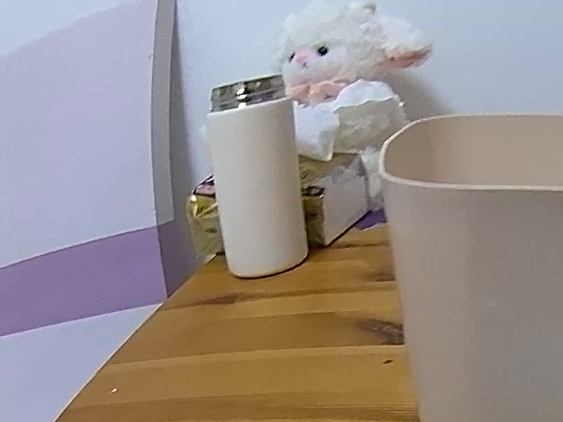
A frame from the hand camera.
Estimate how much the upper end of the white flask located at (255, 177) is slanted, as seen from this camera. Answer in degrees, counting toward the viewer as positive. 11
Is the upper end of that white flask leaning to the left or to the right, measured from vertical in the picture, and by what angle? 6 deg left.
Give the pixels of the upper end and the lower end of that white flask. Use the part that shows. (247, 78) and (268, 276)
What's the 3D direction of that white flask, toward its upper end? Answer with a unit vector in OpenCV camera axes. x=-0.15, y=-0.96, z=-0.25
